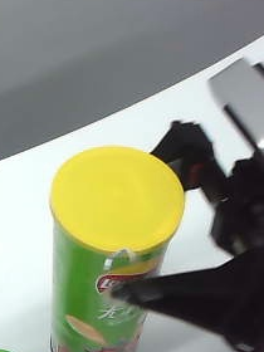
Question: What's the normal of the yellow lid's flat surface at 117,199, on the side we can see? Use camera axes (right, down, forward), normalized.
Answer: x=0.09, y=-0.61, z=-0.79

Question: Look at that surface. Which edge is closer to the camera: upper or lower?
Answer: Lower.

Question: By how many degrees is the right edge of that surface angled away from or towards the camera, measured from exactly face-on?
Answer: 5° away.

